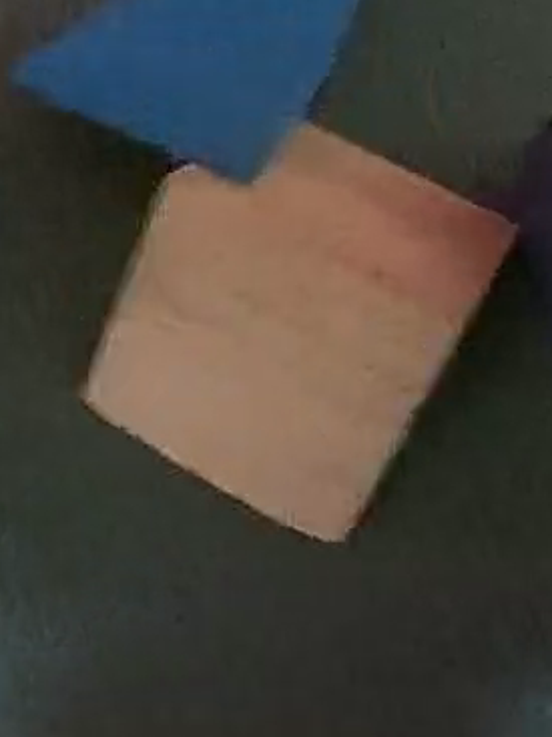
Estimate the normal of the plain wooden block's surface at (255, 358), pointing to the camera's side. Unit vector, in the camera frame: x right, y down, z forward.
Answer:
(-0.32, 0.26, -0.91)
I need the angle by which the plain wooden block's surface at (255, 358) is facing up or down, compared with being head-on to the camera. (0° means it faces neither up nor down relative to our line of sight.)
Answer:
Down by 16 degrees.
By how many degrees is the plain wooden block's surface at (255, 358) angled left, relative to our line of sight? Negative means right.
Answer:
20
